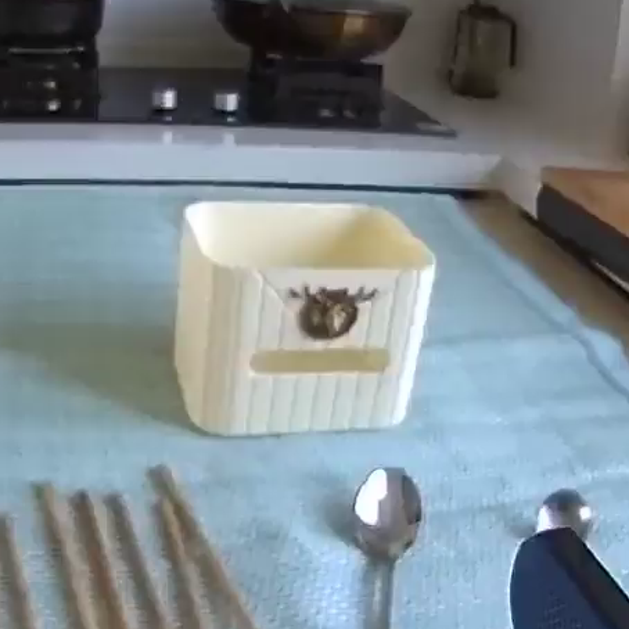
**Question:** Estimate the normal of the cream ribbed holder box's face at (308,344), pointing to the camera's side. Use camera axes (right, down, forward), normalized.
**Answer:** (0.26, 0.45, -0.85)

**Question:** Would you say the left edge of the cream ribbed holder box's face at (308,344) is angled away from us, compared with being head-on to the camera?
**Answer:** no

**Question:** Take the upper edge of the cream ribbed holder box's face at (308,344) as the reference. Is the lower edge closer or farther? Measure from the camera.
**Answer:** farther

